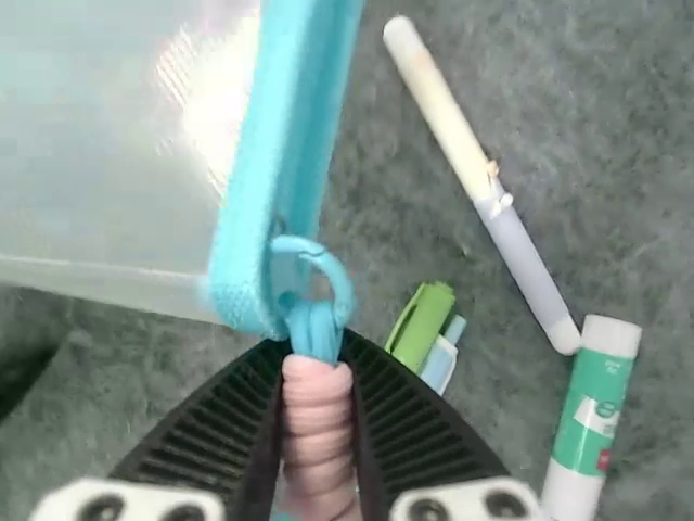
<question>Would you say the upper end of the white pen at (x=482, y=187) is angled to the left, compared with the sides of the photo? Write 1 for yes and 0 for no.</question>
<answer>1</answer>
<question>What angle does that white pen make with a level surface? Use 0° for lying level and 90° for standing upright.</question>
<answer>0 degrees</answer>
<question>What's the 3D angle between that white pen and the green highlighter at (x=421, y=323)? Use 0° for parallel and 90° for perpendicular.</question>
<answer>59 degrees</answer>
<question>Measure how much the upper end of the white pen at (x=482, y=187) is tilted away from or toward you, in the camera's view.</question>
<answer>7 degrees toward me</answer>
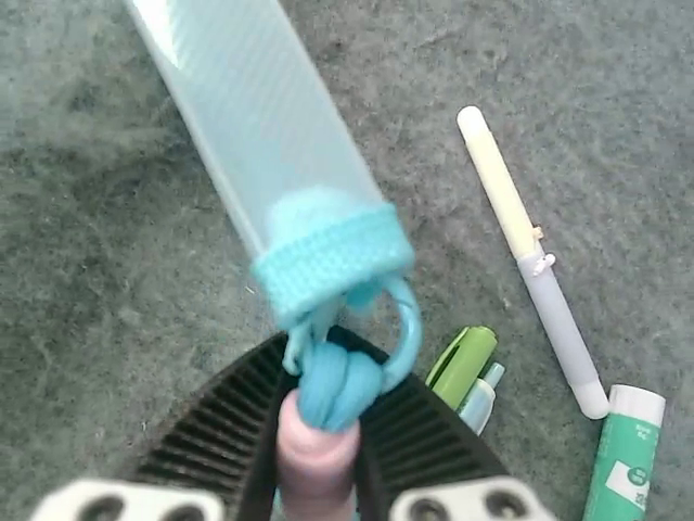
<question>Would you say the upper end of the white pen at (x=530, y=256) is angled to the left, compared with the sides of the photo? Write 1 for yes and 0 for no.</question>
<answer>1</answer>
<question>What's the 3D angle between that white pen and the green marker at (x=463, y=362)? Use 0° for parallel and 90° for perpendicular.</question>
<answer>59 degrees</answer>
